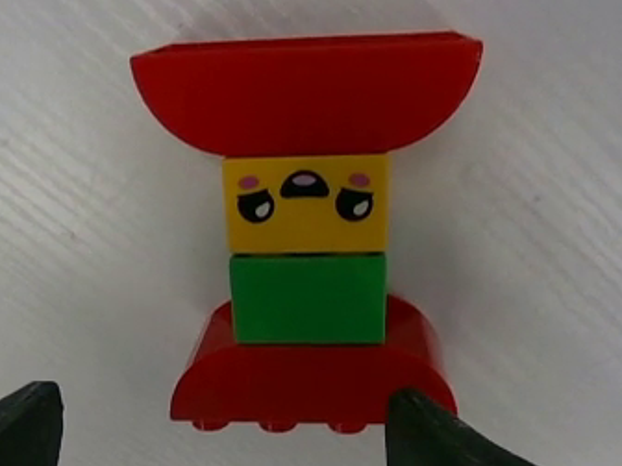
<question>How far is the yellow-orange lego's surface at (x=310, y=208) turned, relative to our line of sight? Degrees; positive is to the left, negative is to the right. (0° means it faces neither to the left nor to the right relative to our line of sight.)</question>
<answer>2</answer>
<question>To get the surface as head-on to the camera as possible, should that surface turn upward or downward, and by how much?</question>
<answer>Turn it up by 15°.</answer>
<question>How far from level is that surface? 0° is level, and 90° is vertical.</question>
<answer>0°.</answer>
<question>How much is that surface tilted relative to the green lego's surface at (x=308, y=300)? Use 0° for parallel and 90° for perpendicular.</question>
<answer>0°.</answer>
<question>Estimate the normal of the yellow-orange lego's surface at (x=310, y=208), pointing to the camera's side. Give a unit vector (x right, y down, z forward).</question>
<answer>[-0.03, 0.30, -0.95]</answer>
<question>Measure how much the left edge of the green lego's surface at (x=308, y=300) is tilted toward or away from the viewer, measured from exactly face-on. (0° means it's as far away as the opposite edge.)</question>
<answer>Away by 2°.</answer>
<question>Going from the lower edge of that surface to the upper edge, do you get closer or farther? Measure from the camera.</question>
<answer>Closer.</answer>
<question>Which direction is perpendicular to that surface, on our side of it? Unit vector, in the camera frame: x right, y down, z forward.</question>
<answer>[-0.03, 0.30, -0.95]</answer>
